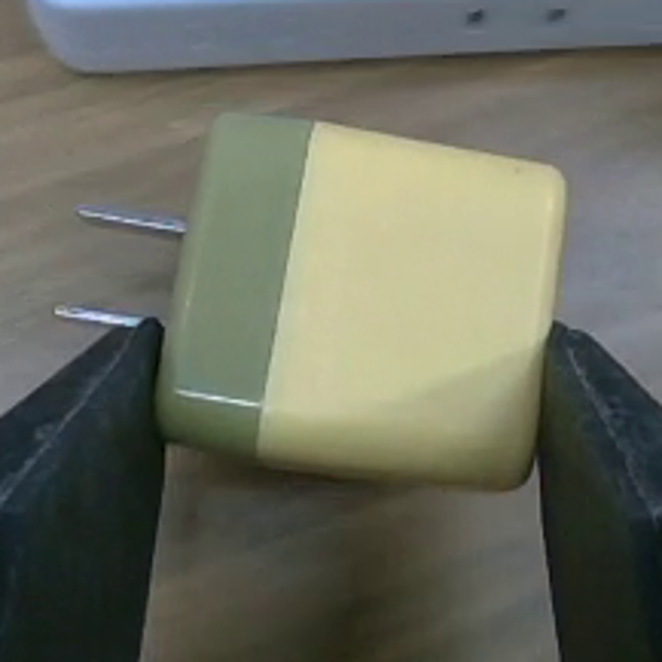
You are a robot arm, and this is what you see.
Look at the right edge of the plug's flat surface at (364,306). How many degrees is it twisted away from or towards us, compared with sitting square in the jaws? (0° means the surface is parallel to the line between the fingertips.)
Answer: 4 deg away
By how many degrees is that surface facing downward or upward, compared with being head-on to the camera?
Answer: 12 deg up
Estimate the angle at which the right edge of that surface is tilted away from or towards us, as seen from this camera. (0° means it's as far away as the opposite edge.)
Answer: 2 deg away
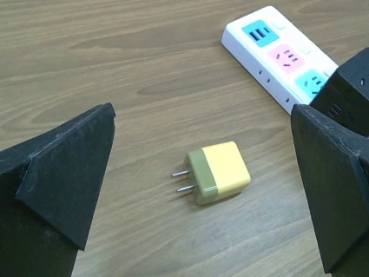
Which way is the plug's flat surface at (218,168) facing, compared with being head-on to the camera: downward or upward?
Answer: up
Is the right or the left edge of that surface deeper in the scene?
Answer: right
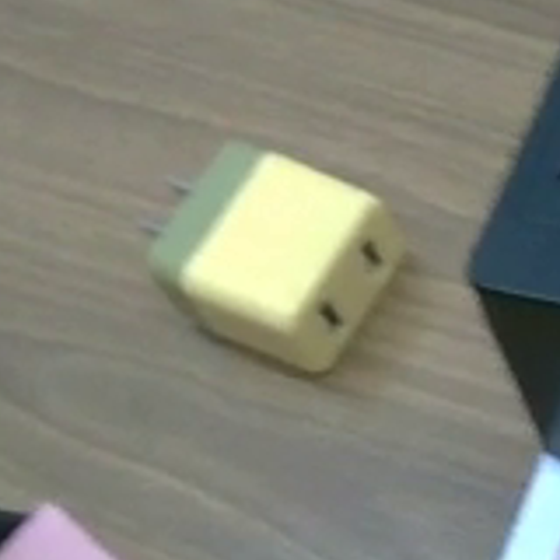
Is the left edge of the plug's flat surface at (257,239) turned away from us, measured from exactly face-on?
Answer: yes
